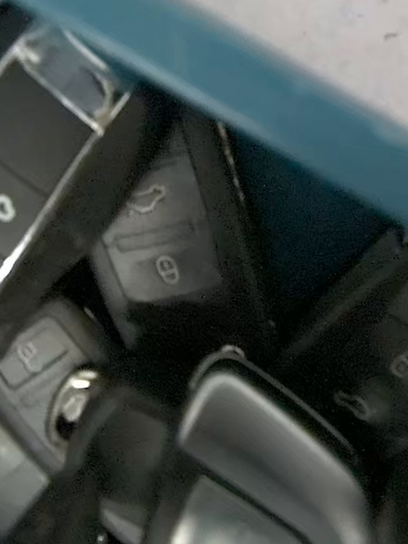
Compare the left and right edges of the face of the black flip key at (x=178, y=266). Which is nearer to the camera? the right edge
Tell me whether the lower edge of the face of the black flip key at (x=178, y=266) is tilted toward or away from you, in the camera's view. away from me
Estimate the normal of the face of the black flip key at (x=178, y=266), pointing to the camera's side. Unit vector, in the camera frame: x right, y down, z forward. x=-0.20, y=0.44, z=-0.87
